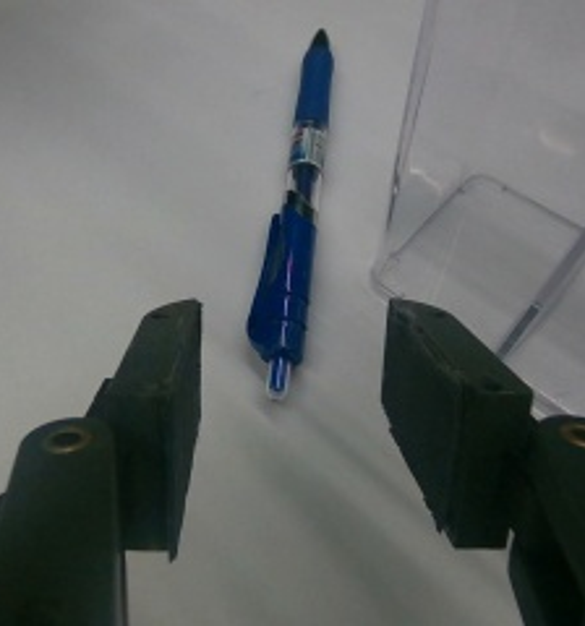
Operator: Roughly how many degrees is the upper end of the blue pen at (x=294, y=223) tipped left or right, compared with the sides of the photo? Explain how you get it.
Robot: Ends: upper (x=324, y=32); lower (x=266, y=396)
Result: 9° right.
